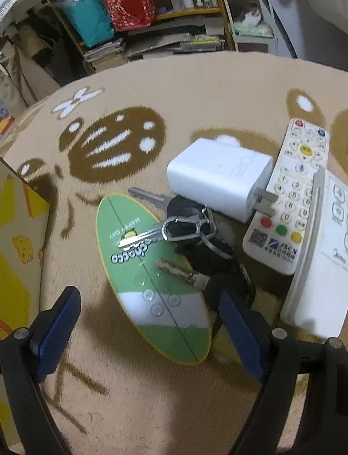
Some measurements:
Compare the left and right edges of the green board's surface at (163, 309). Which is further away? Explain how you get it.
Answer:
Normal (right, down, forward): (-0.18, -0.33, -0.93)
Result: left
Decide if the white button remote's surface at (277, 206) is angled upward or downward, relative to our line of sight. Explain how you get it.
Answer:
Normal (right, down, forward): (-0.22, -0.40, -0.89)
Result: up
